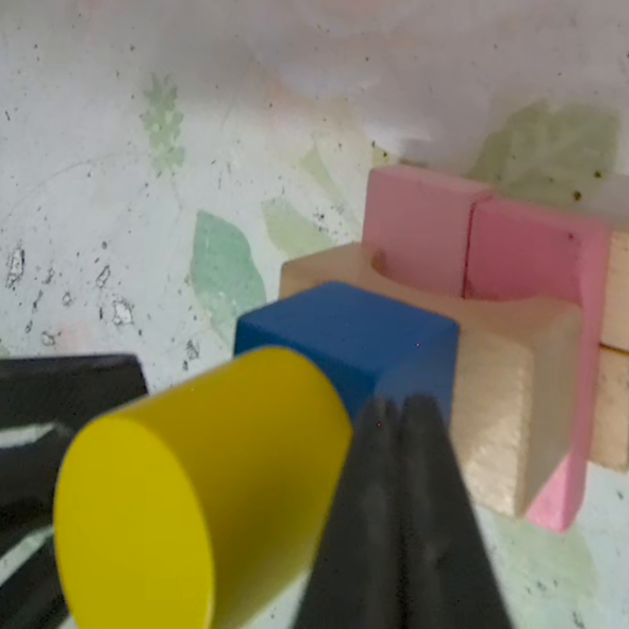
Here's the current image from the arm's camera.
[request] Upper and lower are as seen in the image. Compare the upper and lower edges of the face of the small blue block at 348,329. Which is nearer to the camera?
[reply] The lower edge.
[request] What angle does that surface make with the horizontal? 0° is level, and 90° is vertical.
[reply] 86 deg.
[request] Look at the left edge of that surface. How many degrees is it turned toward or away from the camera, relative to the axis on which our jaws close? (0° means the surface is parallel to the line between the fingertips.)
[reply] 6 deg toward the camera.
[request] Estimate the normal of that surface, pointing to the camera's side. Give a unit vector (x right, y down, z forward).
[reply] x=0.07, y=-0.91, z=-0.41
